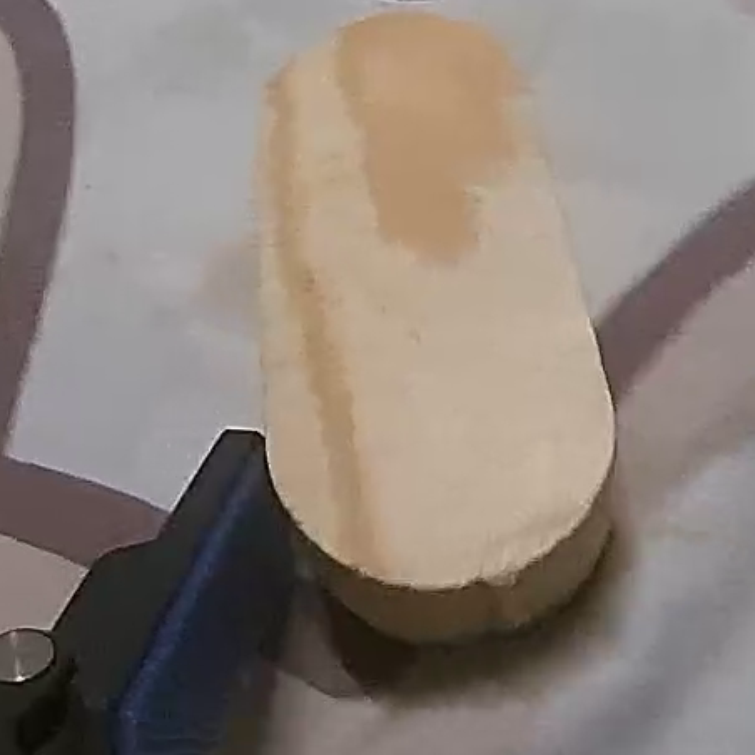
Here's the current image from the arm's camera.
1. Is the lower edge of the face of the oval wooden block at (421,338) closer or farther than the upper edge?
closer
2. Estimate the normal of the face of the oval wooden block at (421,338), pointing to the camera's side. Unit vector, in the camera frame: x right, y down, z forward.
x=-0.16, y=-0.48, z=-0.86
